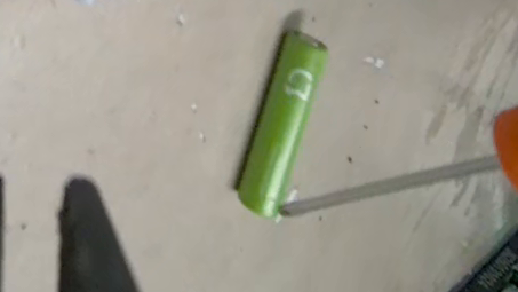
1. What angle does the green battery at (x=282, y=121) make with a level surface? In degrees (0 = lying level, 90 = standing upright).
2°.
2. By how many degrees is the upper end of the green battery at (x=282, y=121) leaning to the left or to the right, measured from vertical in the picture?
Right by 16°.
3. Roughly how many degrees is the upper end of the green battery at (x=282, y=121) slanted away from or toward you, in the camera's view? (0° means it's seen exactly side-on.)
Toward by 16°.
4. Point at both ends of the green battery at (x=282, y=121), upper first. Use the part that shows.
(x=307, y=34) and (x=255, y=213)
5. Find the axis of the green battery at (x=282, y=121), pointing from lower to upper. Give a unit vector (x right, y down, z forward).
[0.33, -0.89, -0.30]
